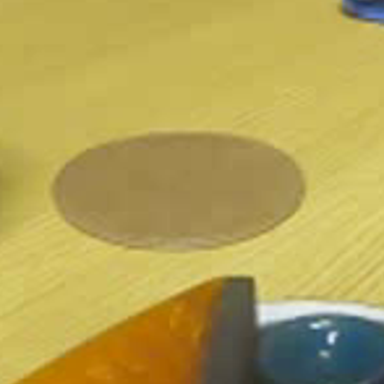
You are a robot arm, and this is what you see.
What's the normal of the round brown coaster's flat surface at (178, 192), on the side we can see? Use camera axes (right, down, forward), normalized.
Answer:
(-0.08, -0.83, -0.55)
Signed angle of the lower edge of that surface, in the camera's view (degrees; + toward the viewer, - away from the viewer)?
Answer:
56
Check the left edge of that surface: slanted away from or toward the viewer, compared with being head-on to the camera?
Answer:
away from the viewer
